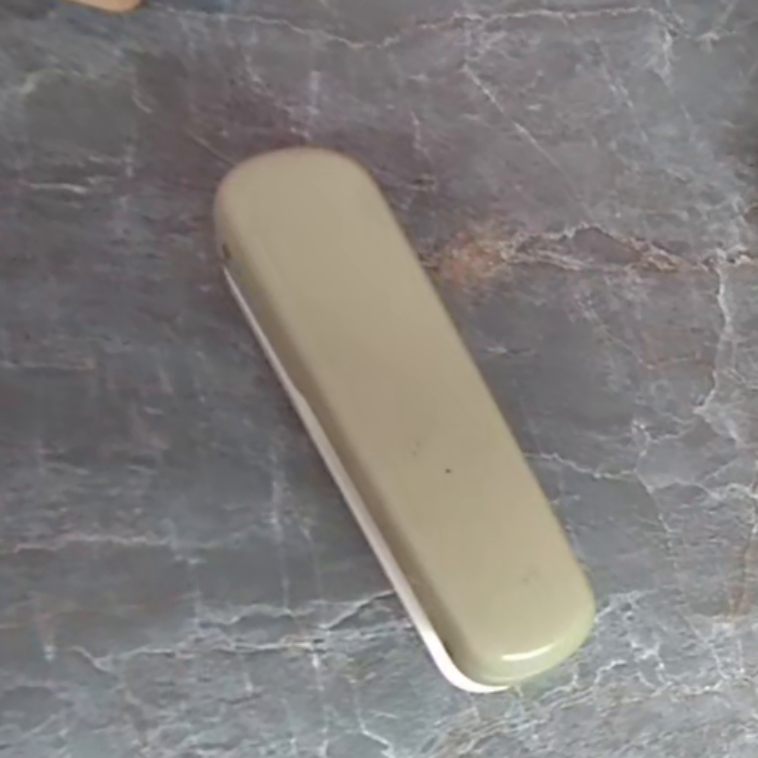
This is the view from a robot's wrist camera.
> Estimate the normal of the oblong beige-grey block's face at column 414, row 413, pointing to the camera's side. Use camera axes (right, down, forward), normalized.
[0.06, -0.33, -0.94]
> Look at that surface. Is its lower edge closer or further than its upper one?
Closer
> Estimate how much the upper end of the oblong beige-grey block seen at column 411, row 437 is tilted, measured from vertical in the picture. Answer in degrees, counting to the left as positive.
28
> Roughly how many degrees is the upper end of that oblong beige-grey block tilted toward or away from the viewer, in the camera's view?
14 degrees away from the viewer
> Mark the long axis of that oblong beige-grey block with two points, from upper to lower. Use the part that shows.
column 258, row 155 and column 539, row 675
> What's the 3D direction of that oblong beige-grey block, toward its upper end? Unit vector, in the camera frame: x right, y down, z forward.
[-0.41, -0.87, 0.27]
